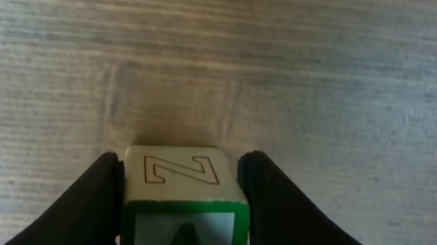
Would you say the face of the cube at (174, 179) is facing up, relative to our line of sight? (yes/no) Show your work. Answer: Normal (right, down, forward): (0.09, -0.95, -0.30)
Result: yes
